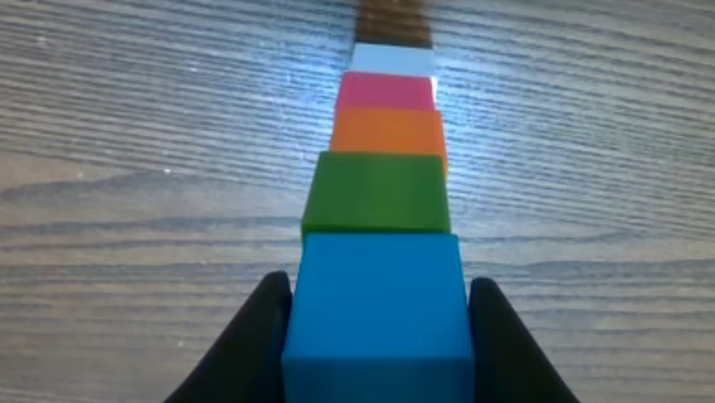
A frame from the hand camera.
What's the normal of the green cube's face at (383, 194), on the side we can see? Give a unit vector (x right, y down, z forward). (0.05, -0.75, -0.66)
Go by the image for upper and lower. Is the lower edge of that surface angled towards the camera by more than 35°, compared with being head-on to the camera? Yes
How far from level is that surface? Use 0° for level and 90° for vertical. 81°
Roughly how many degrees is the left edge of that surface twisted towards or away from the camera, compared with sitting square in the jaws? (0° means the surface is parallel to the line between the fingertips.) 4° towards the camera
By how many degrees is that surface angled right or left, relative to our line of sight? 7° right
